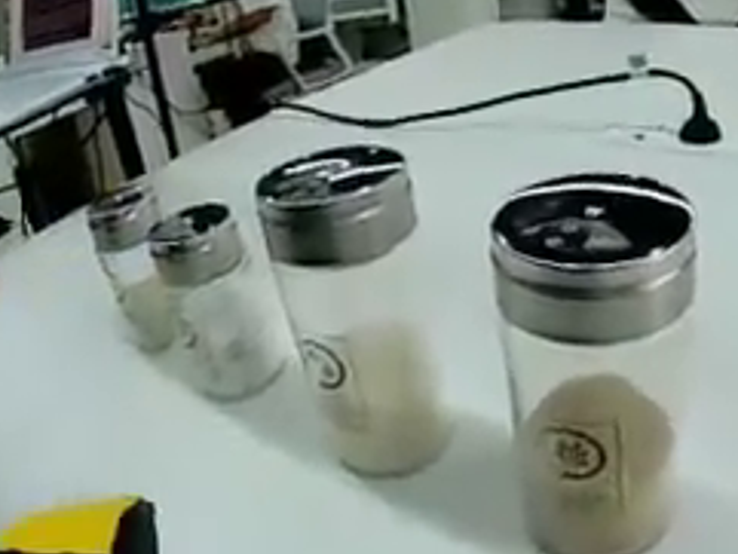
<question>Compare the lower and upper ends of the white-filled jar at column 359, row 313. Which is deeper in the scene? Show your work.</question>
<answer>Ends: upper column 325, row 151; lower column 400, row 474
Axis, lower to upper (right, down, forward): x=-0.18, y=-0.87, z=-0.45
Result: lower</answer>
